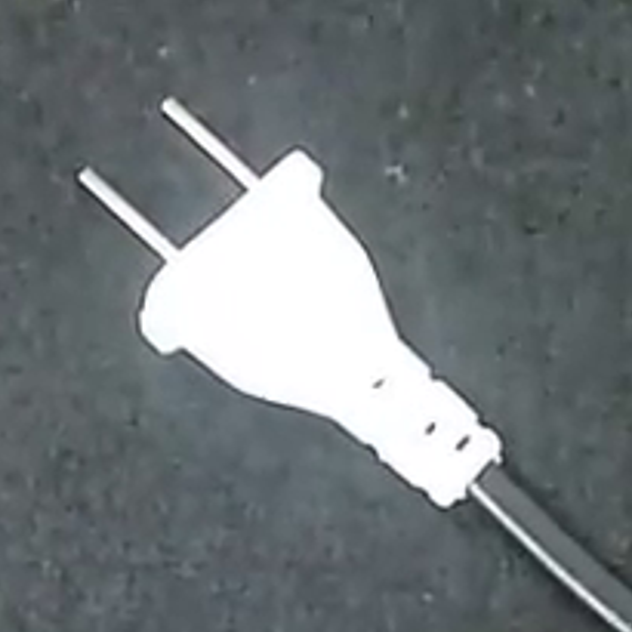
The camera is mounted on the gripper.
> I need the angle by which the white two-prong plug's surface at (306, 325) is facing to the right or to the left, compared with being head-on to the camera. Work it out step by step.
Normal (right, down, forward): x=-0.09, y=-0.39, z=-0.92
Result: Left by 6 deg
